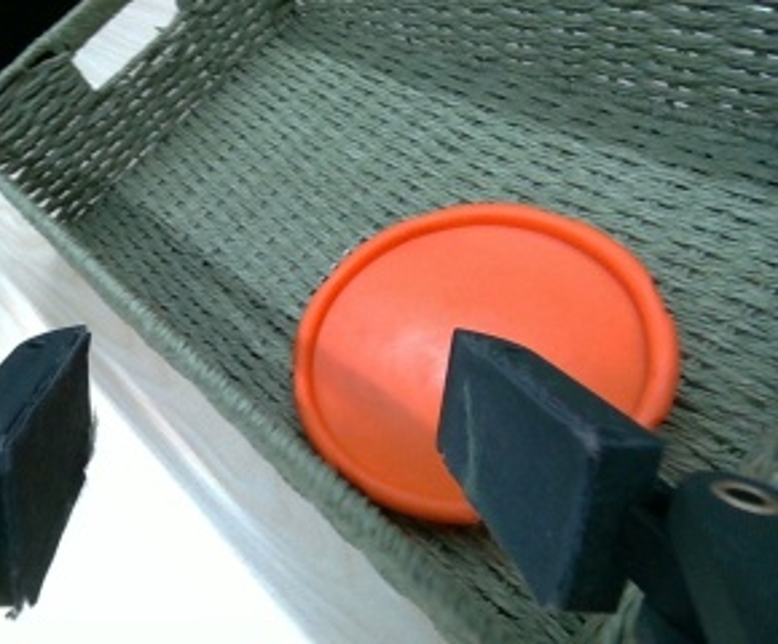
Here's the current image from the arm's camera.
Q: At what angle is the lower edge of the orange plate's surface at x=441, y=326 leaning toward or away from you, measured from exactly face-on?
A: 27 deg toward me
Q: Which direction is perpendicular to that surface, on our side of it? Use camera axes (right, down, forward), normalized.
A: x=-0.16, y=-0.46, z=-0.88
